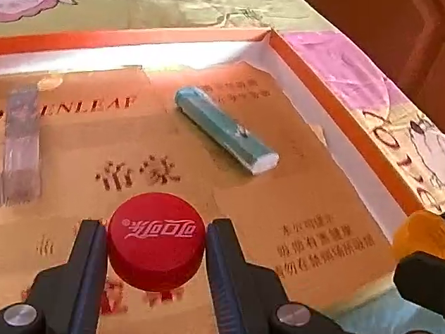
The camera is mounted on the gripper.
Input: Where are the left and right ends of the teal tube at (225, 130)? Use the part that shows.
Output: (178, 89) and (271, 172)
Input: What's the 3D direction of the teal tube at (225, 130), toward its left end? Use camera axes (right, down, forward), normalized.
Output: (-0.63, -0.61, 0.48)
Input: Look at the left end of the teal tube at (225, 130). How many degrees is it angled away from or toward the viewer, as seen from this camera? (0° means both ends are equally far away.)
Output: 32 deg away from the viewer
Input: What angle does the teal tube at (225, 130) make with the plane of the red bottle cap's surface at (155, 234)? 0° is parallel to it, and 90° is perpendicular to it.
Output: 10 deg
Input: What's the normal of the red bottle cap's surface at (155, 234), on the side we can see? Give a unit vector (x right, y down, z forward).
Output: (0.14, -0.52, -0.84)
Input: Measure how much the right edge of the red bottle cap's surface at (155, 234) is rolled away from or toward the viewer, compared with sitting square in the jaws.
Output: 0 deg
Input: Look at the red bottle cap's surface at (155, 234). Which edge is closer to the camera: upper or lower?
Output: the lower edge
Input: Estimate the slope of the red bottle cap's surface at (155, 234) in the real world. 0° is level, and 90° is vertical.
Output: 15 deg
